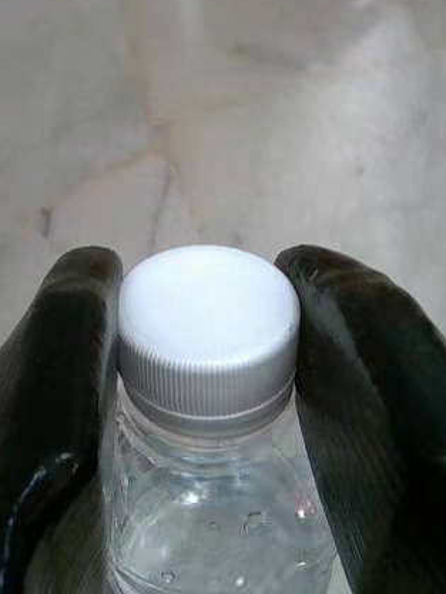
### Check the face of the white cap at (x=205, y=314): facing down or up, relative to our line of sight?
Up

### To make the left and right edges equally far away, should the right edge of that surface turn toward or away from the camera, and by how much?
Turn it toward the camera by 7 degrees

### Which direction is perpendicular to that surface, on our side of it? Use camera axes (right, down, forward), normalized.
(0.10, -0.74, -0.66)

